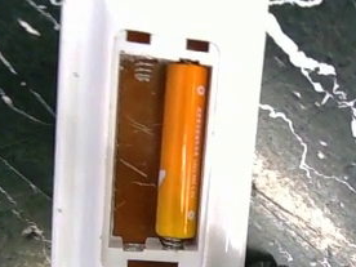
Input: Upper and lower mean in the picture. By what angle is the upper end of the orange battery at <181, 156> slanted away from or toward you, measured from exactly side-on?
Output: 4 degrees toward
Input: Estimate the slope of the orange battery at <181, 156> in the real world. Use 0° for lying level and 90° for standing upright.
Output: 1 degree
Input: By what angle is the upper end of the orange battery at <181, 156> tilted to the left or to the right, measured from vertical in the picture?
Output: 4 degrees right
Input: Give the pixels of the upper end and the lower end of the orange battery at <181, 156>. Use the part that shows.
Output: <188, 63> and <174, 247>
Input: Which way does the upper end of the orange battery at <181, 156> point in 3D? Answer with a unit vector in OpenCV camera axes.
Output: [0.09, -1.00, -0.03]
